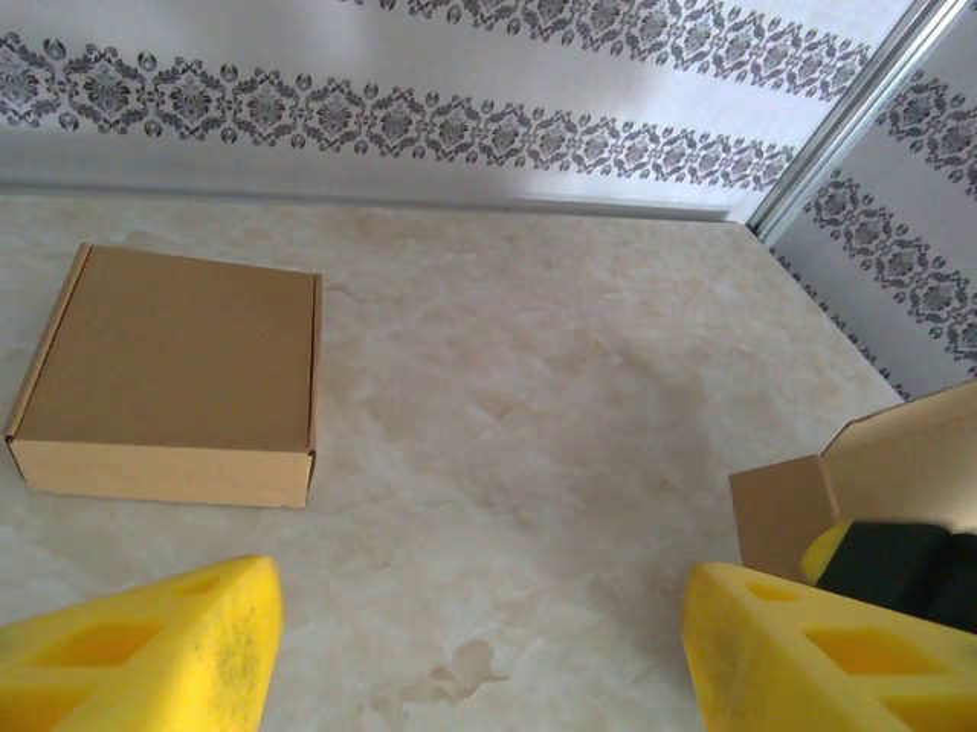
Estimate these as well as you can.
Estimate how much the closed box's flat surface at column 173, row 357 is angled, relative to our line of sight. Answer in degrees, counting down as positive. -41
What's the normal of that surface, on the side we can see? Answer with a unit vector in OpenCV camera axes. (0.32, -0.64, -0.70)
